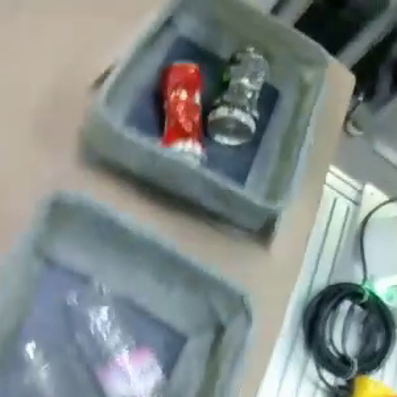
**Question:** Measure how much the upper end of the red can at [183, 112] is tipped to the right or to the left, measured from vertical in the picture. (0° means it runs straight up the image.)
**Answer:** 1° to the left

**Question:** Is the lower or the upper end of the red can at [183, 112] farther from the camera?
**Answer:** the upper end

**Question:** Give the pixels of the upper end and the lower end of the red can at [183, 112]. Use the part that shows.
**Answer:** [182, 62] and [184, 162]

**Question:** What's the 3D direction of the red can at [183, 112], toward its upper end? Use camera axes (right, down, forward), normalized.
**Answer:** x=-0.05, y=-0.92, z=0.38

